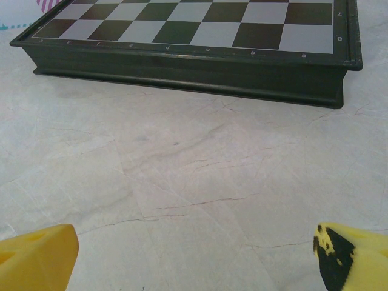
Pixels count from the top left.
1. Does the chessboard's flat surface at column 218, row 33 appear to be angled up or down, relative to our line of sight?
up
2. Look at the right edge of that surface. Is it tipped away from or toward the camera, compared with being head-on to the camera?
toward the camera
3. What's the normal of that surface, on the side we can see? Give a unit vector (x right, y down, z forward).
(-0.14, -0.57, -0.81)
